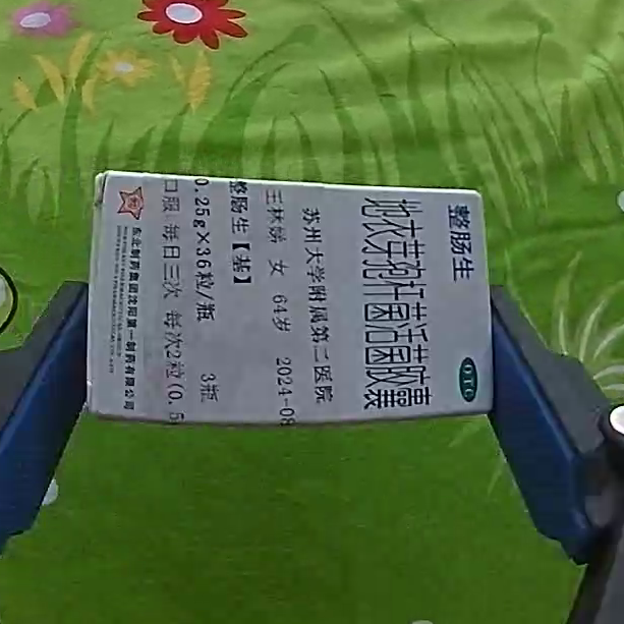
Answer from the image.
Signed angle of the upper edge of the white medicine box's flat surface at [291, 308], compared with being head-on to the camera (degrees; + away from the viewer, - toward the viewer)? 5
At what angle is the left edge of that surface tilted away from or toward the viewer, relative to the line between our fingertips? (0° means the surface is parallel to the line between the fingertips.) 9° toward
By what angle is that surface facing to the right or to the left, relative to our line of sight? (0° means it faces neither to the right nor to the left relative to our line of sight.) 11° right
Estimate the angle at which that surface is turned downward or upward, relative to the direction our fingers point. 37° up
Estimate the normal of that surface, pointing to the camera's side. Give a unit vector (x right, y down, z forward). [0.22, -0.08, -0.97]
